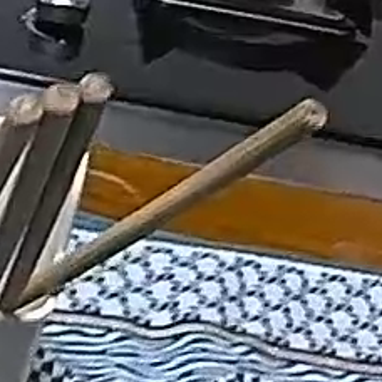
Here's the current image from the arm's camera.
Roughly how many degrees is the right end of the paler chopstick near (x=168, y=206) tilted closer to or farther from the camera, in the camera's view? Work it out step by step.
Ends: right (x=322, y=103); left (x=9, y=302)
Axis, left to right (right, down, forward): x=0.65, y=-0.40, z=-0.65
Result: 44 deg closer to the camera

